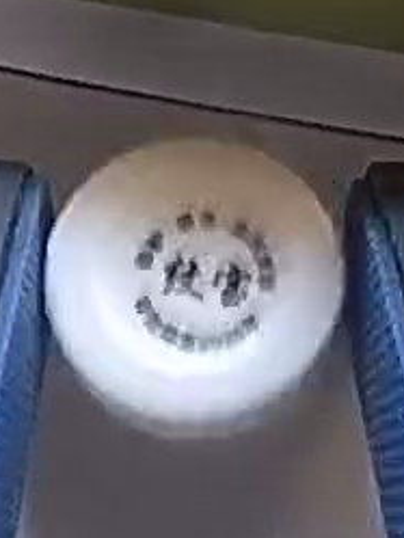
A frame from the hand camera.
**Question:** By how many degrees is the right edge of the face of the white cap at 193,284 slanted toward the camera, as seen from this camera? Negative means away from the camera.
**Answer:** 7

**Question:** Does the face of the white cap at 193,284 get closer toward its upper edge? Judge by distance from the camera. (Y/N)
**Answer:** N

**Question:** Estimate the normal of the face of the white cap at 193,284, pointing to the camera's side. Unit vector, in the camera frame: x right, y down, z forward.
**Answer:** [-0.11, -0.35, -0.93]

